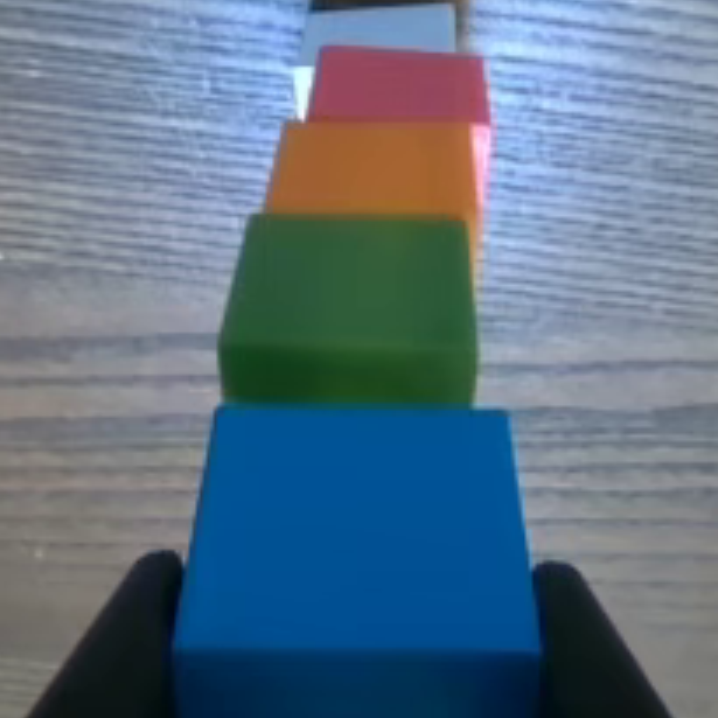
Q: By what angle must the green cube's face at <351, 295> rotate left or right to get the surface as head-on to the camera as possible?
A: turn it 6 degrees right
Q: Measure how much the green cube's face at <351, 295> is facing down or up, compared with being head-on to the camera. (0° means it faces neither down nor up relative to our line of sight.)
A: 49 degrees up
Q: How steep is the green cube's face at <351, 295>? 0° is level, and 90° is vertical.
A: 81 degrees
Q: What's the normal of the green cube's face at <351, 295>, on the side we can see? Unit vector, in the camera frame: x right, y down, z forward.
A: [-0.07, -0.72, -0.69]
